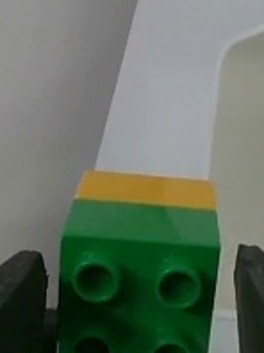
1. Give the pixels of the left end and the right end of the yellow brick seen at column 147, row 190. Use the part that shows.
column 78, row 184 and column 216, row 196
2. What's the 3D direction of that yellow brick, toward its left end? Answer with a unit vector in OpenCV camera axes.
[-1.00, -0.09, 0.02]
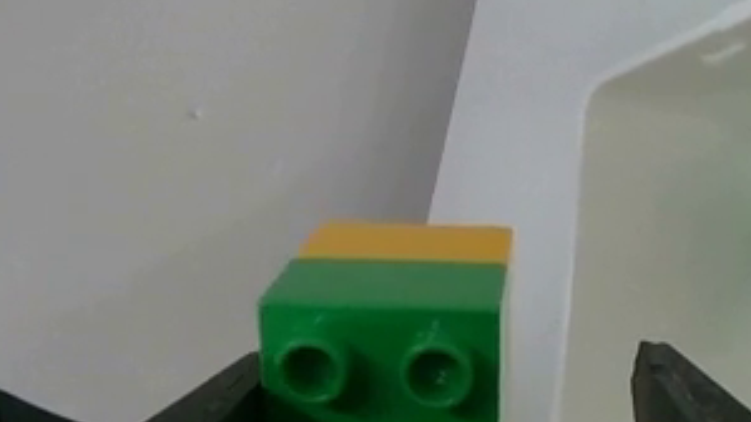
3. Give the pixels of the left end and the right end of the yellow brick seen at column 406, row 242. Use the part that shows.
column 300, row 239 and column 511, row 245
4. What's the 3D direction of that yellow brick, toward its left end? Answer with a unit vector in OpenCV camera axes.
[-0.98, -0.03, 0.19]
